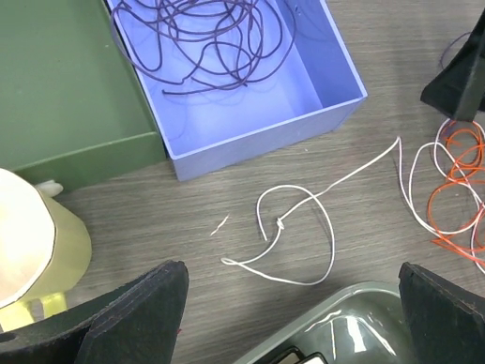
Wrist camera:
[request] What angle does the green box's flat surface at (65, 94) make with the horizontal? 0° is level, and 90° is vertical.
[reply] 1 degree
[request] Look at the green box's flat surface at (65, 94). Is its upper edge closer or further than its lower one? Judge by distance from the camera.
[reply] Further
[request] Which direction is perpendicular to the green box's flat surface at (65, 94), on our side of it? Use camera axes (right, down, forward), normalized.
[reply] [0.09, -0.26, -0.96]
